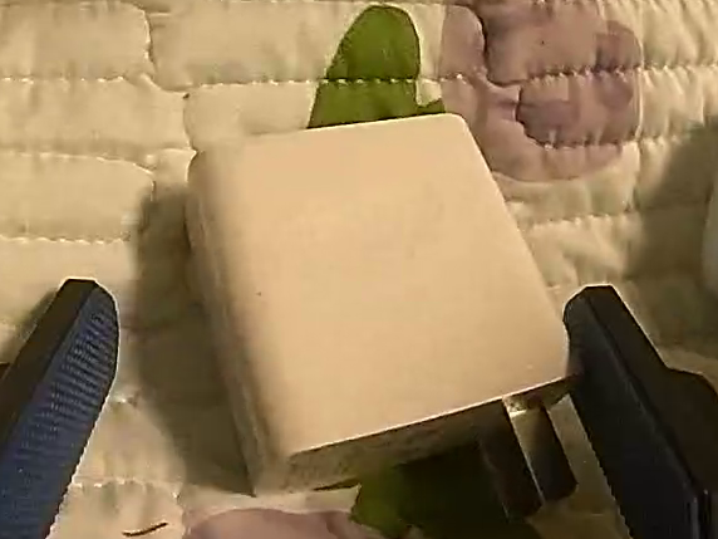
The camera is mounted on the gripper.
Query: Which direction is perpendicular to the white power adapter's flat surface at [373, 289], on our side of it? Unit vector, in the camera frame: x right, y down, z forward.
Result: (0.18, -0.38, -0.91)
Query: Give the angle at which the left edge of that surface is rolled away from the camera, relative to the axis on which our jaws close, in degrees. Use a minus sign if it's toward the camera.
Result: -8
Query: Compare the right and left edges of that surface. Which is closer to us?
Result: left
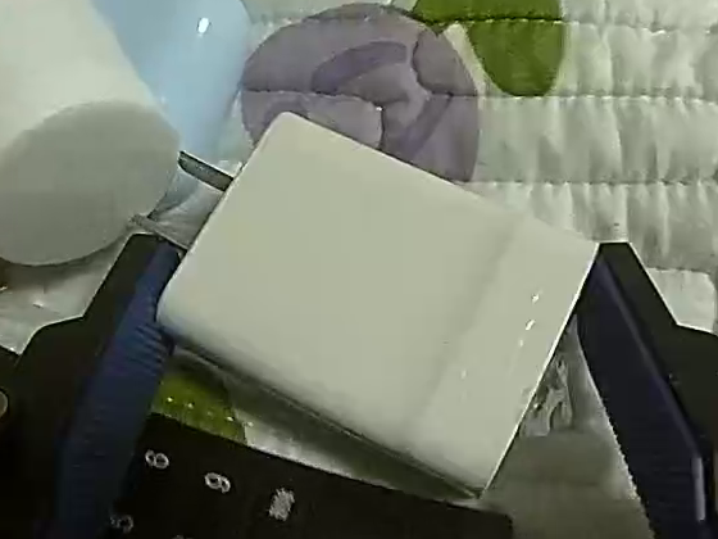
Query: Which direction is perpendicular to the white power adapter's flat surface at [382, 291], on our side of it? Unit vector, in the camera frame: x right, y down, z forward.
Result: (-0.02, -0.32, -0.95)
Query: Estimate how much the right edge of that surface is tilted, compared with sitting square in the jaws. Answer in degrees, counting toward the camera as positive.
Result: 0
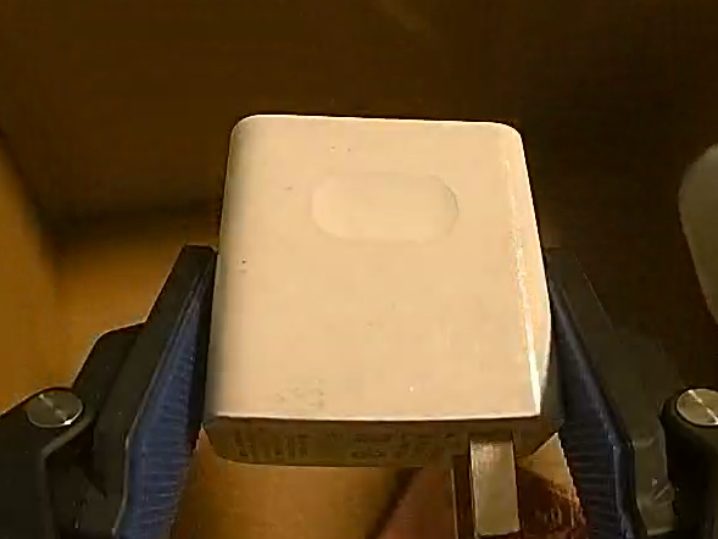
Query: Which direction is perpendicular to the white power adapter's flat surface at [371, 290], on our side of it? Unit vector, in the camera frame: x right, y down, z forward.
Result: (0.05, -0.43, -0.90)
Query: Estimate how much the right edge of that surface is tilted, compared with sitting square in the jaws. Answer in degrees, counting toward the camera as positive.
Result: -3
